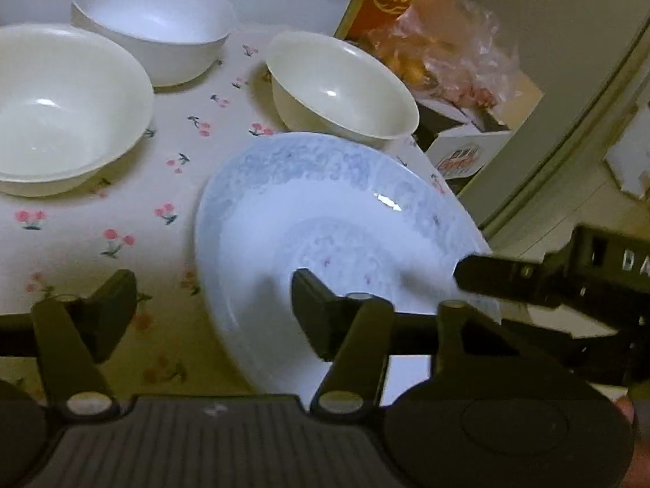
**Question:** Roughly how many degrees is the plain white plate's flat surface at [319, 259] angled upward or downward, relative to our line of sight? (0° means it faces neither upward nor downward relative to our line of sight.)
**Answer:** 30 deg up

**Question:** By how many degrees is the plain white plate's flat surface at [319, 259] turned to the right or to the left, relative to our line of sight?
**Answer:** 31 deg right

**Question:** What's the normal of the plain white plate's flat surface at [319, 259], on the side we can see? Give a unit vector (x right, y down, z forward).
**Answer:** (0.47, -0.48, -0.74)

